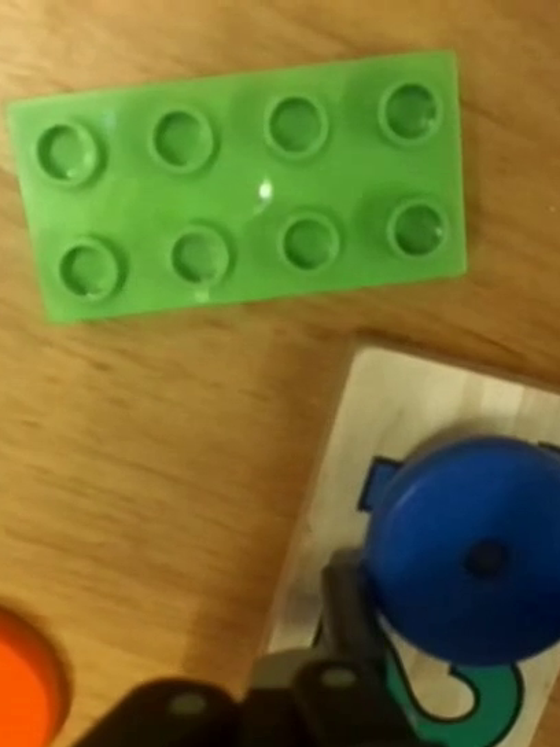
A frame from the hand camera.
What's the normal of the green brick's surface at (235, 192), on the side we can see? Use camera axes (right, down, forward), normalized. x=0.03, y=0.24, z=-0.97
